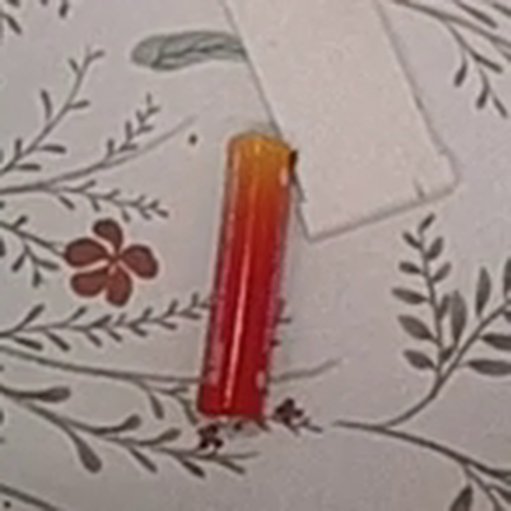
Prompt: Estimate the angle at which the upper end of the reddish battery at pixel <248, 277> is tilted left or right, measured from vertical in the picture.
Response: Right by 7°

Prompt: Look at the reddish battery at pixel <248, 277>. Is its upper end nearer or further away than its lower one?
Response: Further away

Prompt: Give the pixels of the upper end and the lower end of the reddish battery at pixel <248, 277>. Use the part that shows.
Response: <262, 131> and <227, 422>

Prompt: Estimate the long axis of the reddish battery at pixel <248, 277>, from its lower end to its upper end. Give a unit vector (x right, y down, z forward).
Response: x=0.12, y=-0.96, z=0.25

